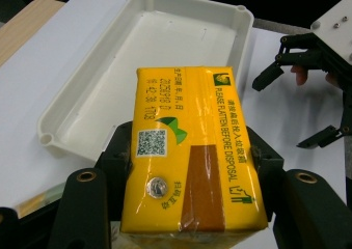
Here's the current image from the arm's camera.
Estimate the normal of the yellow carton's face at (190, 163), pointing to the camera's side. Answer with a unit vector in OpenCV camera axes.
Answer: (0.06, -0.52, -0.85)
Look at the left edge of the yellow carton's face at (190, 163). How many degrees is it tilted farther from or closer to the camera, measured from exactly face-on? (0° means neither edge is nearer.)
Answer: 8° closer to the camera
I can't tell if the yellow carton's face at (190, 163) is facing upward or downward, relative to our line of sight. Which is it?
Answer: upward
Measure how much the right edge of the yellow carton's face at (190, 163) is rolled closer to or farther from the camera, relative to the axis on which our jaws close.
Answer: 1° farther from the camera
